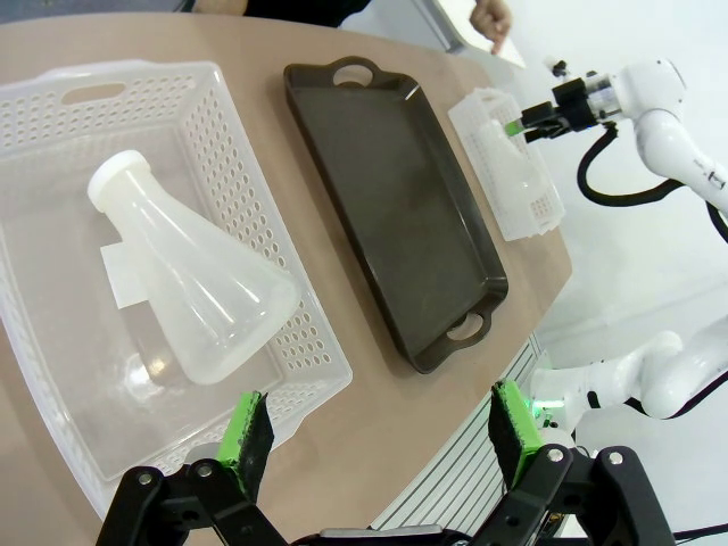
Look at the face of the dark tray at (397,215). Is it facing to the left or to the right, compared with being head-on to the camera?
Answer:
to the right
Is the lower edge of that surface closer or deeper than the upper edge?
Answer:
closer
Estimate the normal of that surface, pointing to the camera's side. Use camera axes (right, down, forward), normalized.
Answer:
x=0.66, y=-0.26, z=-0.70
